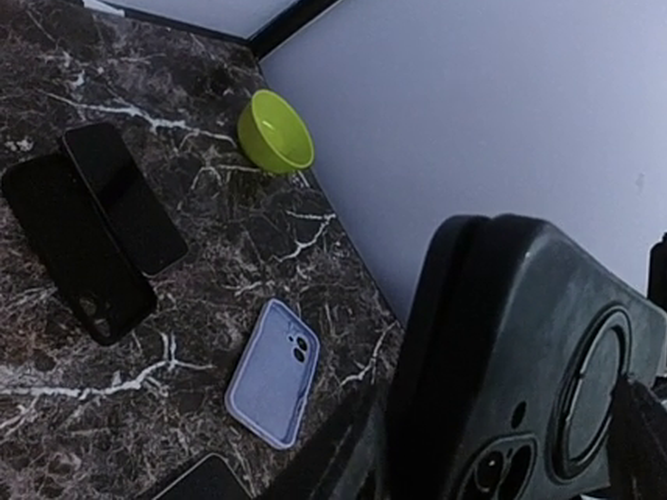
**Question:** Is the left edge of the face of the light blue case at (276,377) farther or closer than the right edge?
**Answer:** Closer.

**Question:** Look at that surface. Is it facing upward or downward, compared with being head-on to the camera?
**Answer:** Up.

